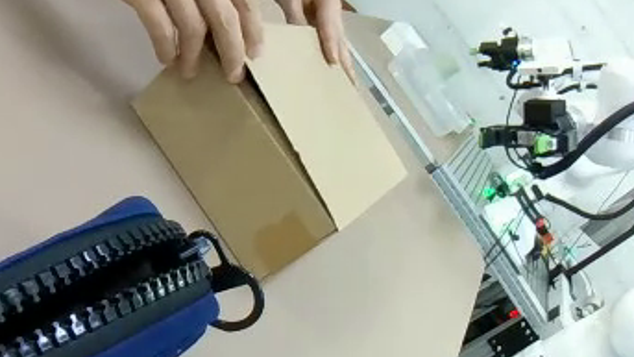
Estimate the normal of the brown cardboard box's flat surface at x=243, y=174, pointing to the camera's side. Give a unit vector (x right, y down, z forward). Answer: x=-0.36, y=0.20, z=-0.91
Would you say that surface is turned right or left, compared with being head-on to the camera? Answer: Left.
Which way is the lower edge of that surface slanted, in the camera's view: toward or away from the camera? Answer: Away from the camera.
